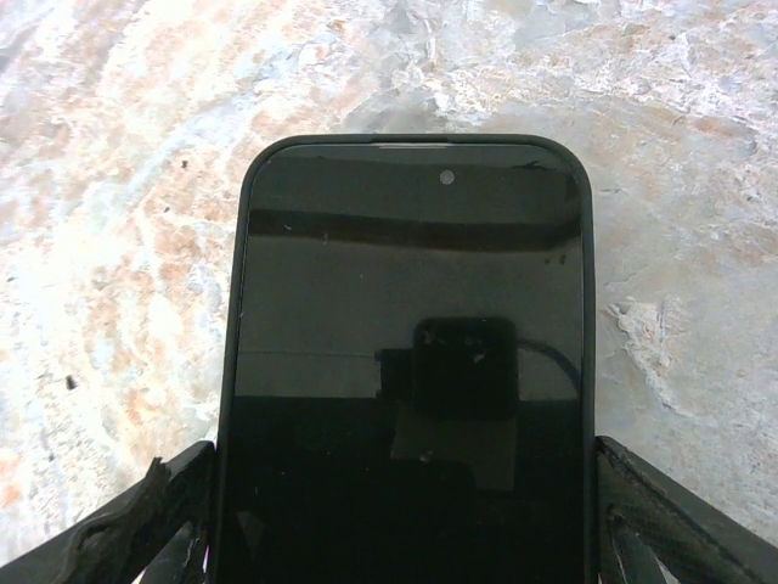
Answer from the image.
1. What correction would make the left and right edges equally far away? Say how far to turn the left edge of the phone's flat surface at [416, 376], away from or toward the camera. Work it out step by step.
Normal (right, down, forward): [-0.10, -0.14, -0.99]
Result: turn it 3 deg toward the camera
